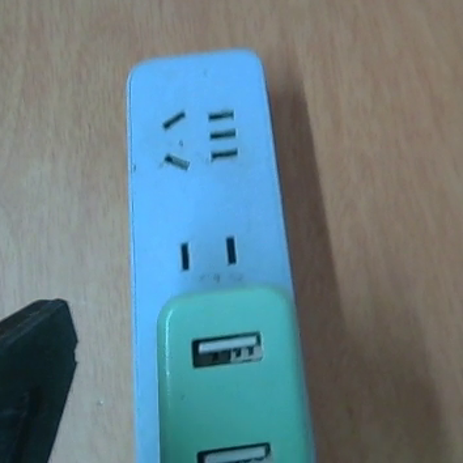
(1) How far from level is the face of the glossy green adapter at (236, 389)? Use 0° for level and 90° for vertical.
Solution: 1 deg
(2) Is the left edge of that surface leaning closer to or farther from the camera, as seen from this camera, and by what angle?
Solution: 5 deg farther from the camera
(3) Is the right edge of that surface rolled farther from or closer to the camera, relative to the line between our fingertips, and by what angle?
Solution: 1 deg farther from the camera
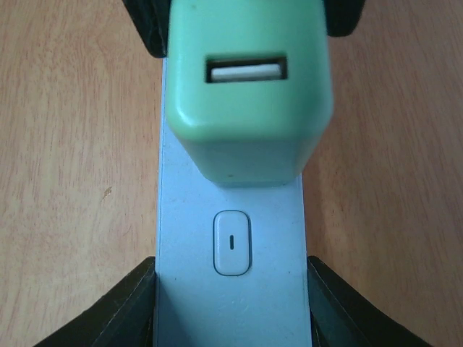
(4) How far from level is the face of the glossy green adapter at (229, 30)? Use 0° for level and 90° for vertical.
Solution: 7 deg
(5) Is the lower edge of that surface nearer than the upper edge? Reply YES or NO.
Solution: YES
